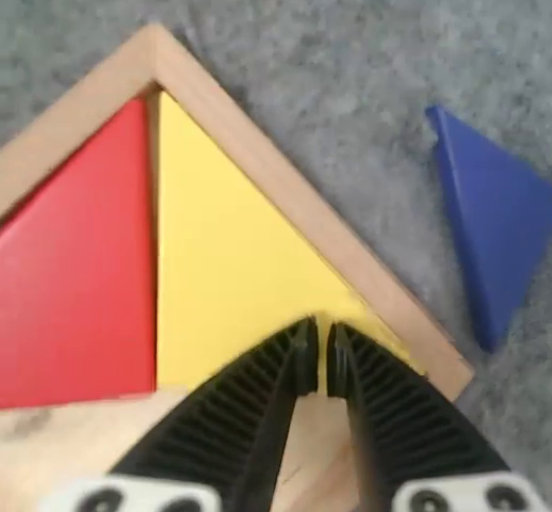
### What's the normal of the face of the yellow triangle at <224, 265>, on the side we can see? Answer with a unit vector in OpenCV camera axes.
x=0.05, y=0.09, z=-0.99

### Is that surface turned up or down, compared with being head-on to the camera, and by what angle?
6 degrees down.

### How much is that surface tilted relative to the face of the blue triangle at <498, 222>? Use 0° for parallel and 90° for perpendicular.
1 degree.

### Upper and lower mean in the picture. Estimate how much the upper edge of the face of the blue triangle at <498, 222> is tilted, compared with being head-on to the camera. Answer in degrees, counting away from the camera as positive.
-2

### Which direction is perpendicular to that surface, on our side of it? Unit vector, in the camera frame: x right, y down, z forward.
x=0.07, y=0.10, z=-0.99

